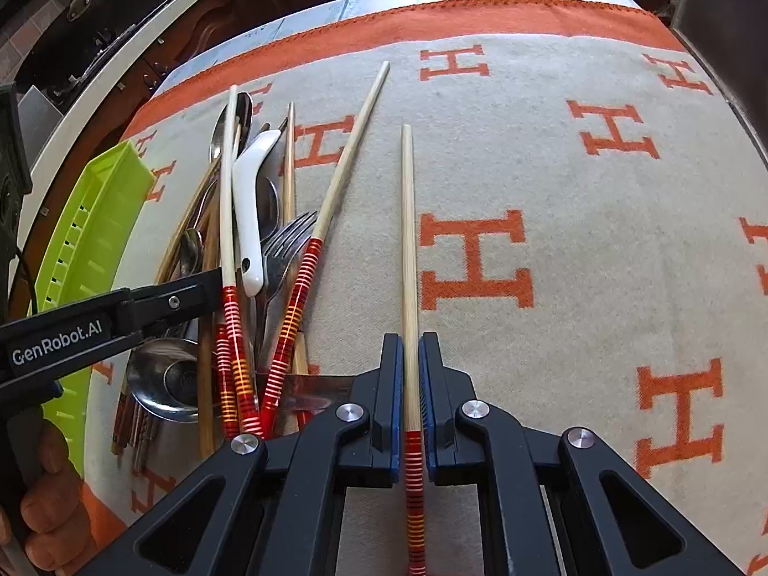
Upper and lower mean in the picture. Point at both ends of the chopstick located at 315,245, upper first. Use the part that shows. 388,61 and 263,436
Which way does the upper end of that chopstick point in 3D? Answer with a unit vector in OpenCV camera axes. x=0.19, y=-0.91, z=0.37
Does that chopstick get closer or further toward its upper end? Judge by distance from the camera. Further
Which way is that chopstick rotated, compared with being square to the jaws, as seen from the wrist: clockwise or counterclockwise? Clockwise
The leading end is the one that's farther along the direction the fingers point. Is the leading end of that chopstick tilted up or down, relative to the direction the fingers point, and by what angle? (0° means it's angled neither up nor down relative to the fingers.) 48° up
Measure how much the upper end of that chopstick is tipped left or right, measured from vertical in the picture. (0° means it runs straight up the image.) 18° right
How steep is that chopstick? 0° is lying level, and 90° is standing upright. 4°
